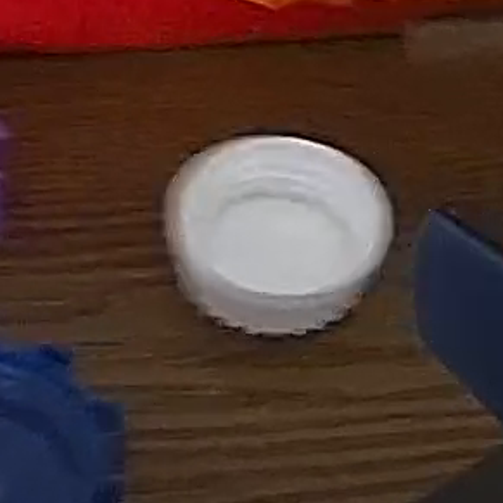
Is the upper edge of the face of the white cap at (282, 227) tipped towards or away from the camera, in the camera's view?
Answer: Away.
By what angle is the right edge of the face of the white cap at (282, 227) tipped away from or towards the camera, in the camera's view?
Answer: Away by 6 degrees.
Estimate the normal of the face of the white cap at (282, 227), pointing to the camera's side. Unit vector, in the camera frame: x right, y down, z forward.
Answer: x=0.07, y=-0.59, z=-0.80
